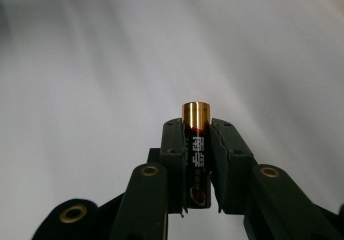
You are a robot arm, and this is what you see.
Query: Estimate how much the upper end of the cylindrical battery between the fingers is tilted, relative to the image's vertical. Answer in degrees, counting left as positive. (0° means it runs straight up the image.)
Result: 1
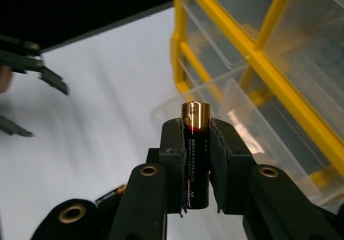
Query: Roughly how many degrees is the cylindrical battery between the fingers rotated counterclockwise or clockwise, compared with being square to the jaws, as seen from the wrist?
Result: 0 deg
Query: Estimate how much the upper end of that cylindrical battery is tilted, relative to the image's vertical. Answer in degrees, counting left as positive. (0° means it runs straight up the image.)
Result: 1
